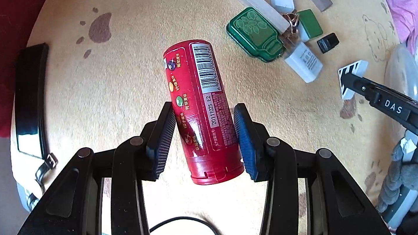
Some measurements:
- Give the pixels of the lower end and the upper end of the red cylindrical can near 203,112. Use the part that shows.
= 220,182 and 187,40
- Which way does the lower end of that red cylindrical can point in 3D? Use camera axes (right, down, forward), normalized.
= [0.23, 0.97, 0.04]
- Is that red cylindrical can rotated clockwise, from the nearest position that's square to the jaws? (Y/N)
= N
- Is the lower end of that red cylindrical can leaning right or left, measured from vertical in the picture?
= Right.
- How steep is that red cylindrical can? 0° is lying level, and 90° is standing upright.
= 1°.
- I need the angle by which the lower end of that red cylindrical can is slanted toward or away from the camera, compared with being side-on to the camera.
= 0°.
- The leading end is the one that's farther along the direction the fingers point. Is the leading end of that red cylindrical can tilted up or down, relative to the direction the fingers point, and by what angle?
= 58° up.
